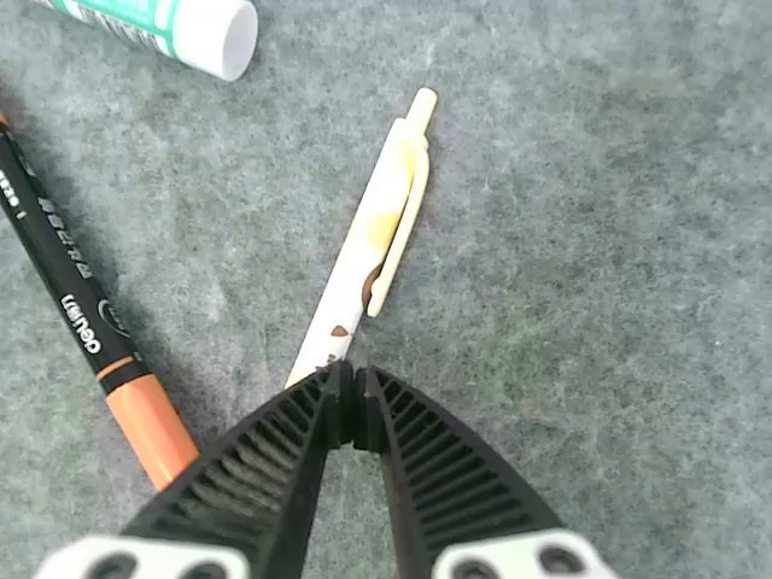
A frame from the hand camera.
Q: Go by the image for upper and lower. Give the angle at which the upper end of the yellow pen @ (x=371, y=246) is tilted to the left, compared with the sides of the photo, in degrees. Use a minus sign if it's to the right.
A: -22
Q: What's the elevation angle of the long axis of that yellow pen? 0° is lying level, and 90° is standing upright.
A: 2 degrees
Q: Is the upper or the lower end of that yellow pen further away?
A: upper
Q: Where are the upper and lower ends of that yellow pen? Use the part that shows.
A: (x=434, y=91) and (x=310, y=396)
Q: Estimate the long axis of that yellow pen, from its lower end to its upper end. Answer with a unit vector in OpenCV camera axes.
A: x=0.37, y=-0.92, z=0.11
